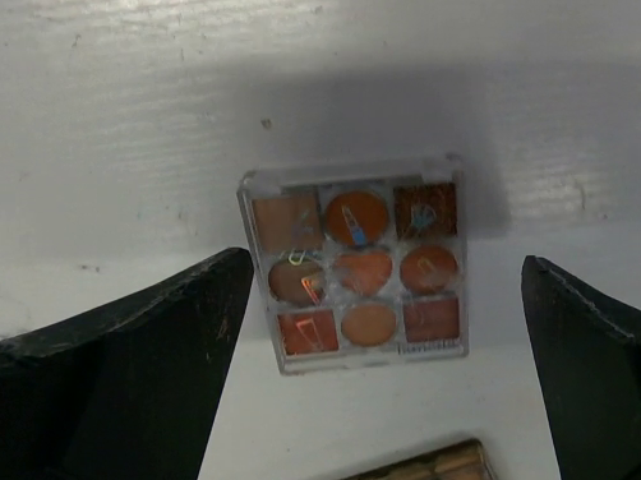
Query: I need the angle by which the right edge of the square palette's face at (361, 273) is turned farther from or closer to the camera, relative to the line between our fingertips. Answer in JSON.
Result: {"direction": "farther", "degrees": 4}
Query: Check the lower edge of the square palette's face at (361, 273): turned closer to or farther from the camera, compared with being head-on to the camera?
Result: farther
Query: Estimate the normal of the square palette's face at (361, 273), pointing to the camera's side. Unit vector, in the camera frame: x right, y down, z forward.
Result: (-0.09, 0.47, -0.88)
